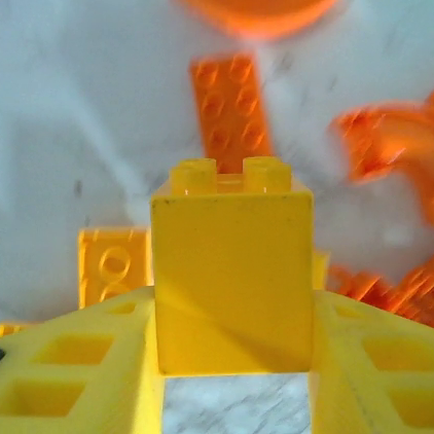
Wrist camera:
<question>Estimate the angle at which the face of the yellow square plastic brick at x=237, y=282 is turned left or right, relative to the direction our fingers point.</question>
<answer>Right by 1 deg</answer>
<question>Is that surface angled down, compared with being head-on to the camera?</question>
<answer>Yep</answer>
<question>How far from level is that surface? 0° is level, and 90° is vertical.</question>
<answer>7 deg</answer>
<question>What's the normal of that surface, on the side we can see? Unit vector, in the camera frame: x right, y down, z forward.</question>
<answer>(-0.04, 0.16, -0.99)</answer>
